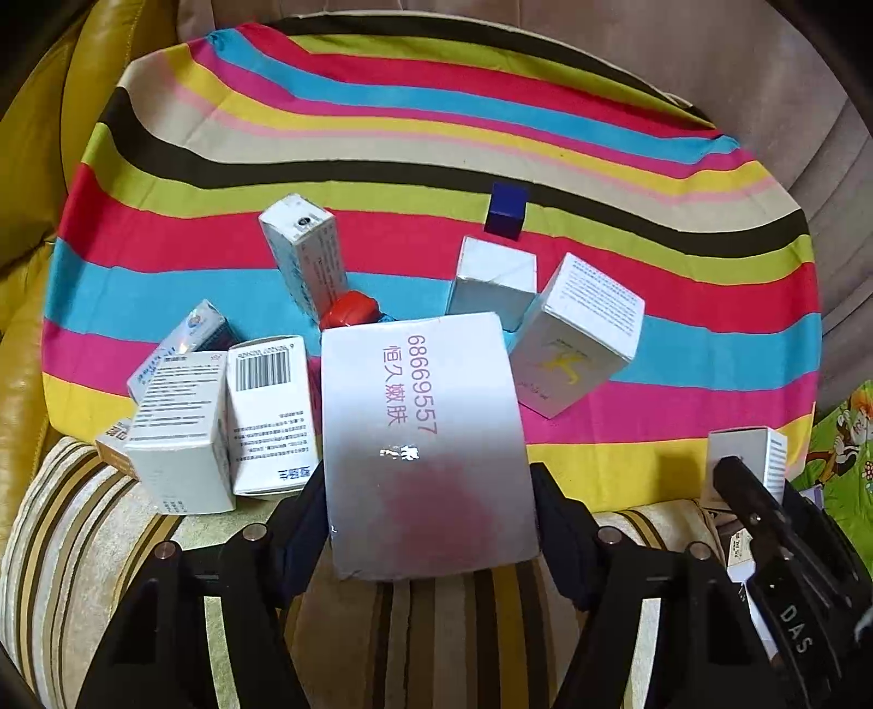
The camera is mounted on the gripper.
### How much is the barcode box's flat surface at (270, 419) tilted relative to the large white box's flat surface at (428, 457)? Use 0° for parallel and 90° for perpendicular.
6 deg

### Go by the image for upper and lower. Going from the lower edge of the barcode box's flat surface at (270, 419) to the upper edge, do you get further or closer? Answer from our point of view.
Further

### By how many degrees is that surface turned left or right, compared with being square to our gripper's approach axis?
7 deg right

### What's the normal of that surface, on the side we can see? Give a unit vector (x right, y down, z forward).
(0.13, -0.44, -0.89)

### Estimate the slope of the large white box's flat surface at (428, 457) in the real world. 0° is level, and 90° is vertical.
7 deg

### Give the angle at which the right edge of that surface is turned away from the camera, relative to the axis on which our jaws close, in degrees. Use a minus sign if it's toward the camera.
0

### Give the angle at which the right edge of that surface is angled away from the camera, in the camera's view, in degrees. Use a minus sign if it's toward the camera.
0

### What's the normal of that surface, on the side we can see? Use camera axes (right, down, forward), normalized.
(0.03, -0.42, -0.91)

